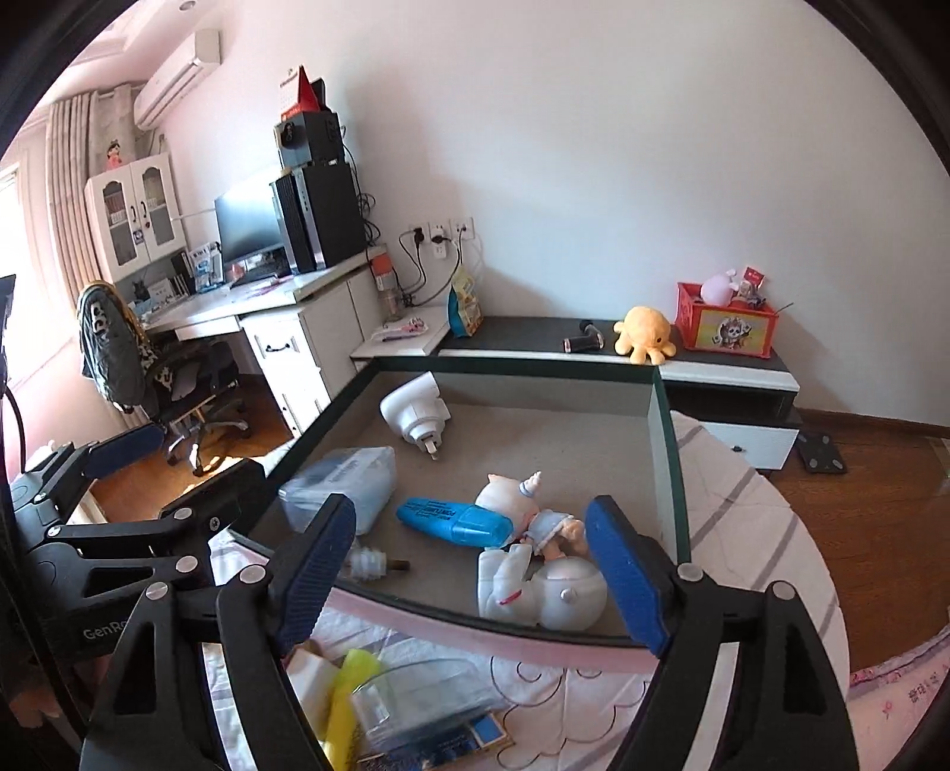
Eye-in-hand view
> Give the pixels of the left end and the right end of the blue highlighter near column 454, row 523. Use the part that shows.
column 397, row 508 and column 512, row 535
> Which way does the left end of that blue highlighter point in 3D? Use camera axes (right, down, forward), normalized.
x=-0.71, y=0.11, z=0.69
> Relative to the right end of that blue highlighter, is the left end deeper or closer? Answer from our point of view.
deeper
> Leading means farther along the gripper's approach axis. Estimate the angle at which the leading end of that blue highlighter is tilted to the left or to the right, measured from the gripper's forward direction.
left by 46 deg
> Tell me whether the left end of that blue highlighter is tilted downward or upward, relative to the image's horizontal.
up
